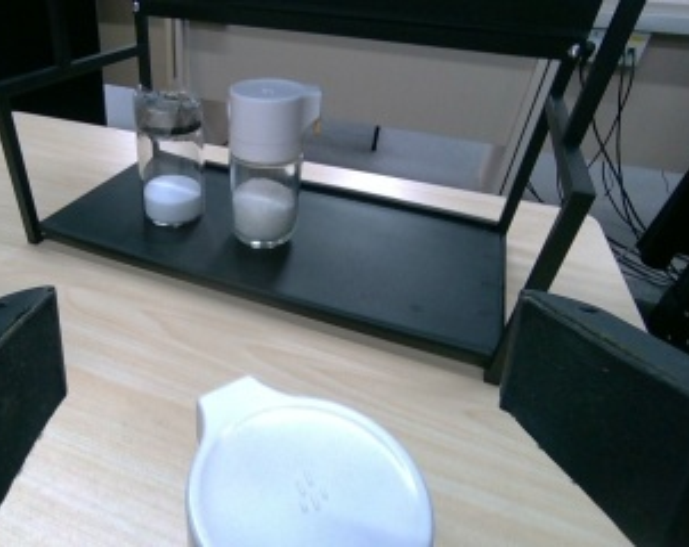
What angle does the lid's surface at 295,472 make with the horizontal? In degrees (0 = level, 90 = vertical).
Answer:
1 degree
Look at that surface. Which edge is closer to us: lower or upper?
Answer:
the lower edge
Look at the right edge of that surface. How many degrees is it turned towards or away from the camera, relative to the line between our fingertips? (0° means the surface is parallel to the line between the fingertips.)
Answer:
away from the camera by 1 degree
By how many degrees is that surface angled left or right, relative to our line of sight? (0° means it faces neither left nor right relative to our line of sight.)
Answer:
right by 7 degrees
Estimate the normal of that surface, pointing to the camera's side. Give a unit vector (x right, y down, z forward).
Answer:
x=0.15, y=-0.81, z=-0.56
